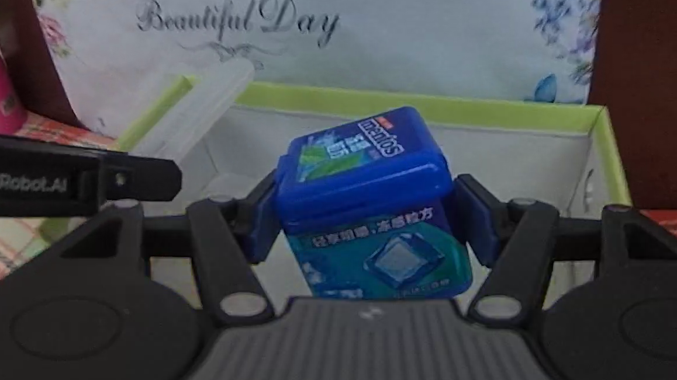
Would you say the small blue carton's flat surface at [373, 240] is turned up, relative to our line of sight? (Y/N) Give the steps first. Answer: Normal (right, down, forward): (-0.06, 0.45, -0.89)
Result: N
